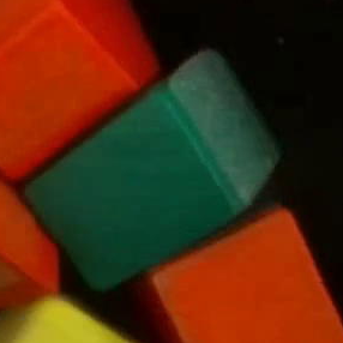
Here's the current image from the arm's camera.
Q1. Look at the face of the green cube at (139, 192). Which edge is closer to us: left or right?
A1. The right edge

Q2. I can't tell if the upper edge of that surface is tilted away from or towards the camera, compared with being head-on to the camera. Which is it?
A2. Towards the camera

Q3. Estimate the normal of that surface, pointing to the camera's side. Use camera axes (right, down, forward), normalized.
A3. (-0.13, 0.38, -0.92)

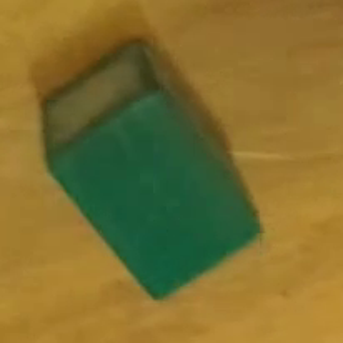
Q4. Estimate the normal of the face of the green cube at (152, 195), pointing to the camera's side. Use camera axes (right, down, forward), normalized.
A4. (0.15, 0.38, -0.91)

